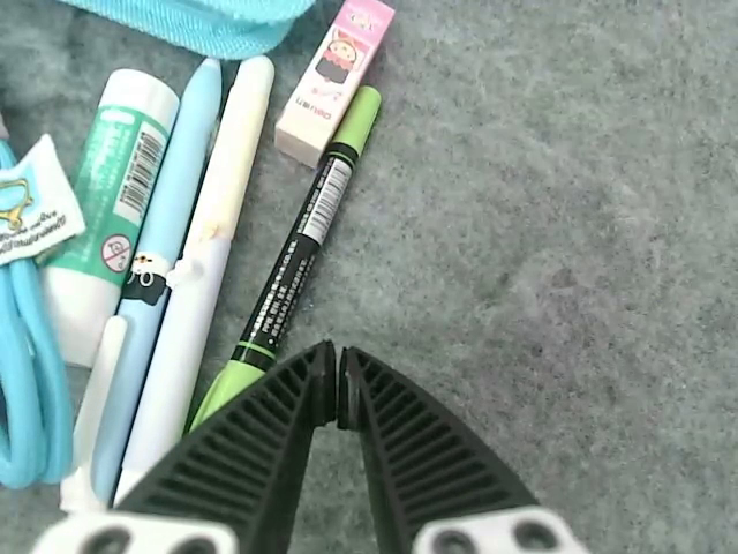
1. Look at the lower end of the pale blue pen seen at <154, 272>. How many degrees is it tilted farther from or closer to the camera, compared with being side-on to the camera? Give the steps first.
Ends: lower <96, 503>; upper <208, 57>
Axis, upper to lower (right, down, forward): x=-0.12, y=0.95, z=-0.28
Result: 15 degrees closer
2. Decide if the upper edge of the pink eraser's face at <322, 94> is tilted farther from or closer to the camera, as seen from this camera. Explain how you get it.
Normal (right, down, forward): x=0.20, y=-0.20, z=-0.96
Result: Farther
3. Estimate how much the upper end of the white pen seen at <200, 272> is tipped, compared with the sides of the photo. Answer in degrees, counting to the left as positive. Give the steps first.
Ends: upper <258, 54>; lower <137, 506>
Result: -15
